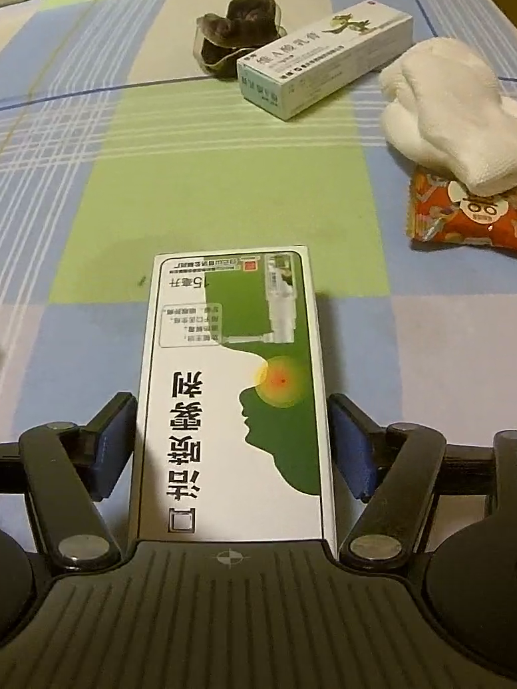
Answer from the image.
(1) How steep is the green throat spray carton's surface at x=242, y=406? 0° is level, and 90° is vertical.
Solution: 4 deg
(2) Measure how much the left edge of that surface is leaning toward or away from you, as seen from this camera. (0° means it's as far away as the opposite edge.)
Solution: away by 3 deg
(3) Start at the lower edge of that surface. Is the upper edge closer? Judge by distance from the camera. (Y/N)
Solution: N
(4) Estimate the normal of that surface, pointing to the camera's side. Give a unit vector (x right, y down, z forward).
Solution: [-0.02, -0.51, -0.86]
